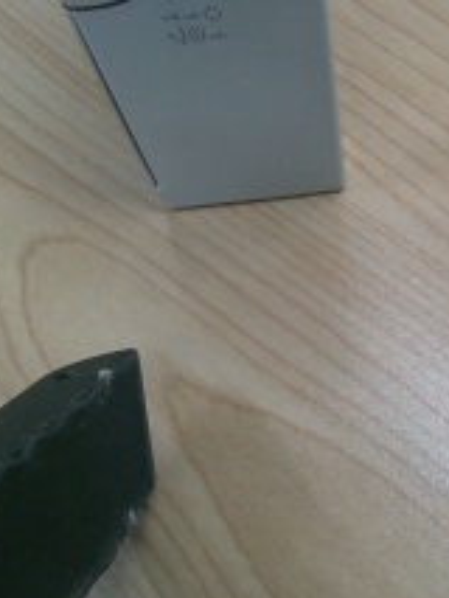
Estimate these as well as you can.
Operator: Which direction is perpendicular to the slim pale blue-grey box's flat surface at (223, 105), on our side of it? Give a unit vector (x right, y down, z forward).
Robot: (0.01, 0.85, -0.53)
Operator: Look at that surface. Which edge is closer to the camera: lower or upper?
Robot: the upper edge
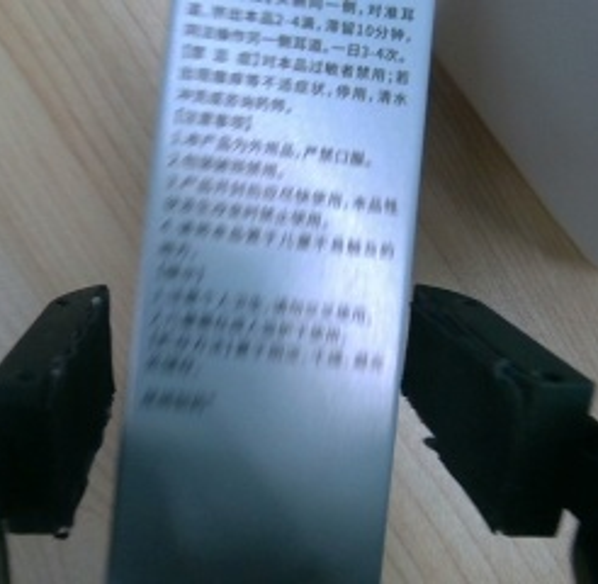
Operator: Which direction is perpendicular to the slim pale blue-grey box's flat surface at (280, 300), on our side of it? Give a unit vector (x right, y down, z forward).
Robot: (0.18, -0.04, -0.98)
